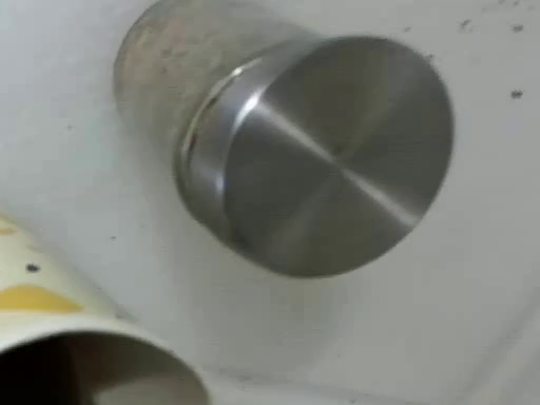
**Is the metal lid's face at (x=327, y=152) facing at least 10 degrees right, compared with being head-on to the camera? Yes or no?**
Yes

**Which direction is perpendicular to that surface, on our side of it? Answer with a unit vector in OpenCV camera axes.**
[0.33, 0.02, -0.94]

